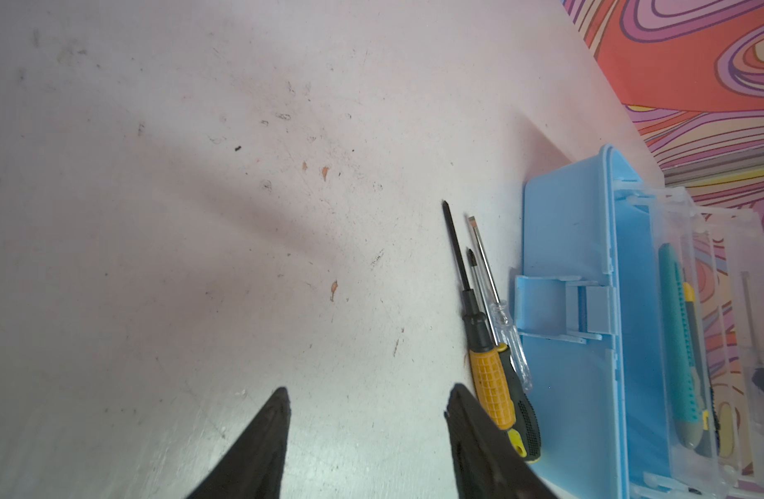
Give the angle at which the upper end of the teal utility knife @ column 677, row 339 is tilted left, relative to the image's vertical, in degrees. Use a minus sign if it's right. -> 6
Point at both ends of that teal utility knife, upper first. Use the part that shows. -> column 667, row 243 and column 689, row 448
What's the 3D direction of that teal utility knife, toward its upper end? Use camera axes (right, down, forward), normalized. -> x=0.17, y=-0.95, z=0.27
